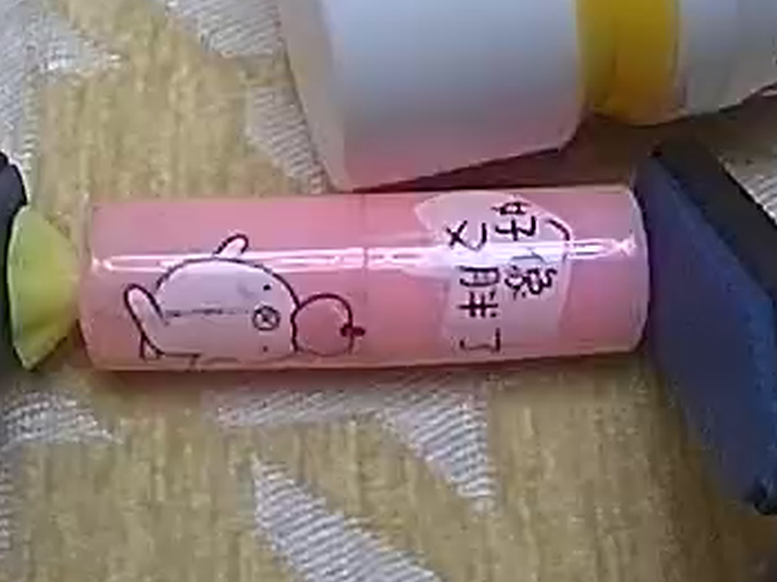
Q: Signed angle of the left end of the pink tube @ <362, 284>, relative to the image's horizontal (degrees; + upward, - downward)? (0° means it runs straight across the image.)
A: -3
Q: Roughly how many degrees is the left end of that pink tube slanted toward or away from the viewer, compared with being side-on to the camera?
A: away from the viewer by 2°
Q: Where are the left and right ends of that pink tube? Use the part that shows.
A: <78, 293> and <645, 266>
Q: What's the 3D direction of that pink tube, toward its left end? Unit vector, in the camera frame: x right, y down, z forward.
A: [-1.00, 0.05, 0.01]
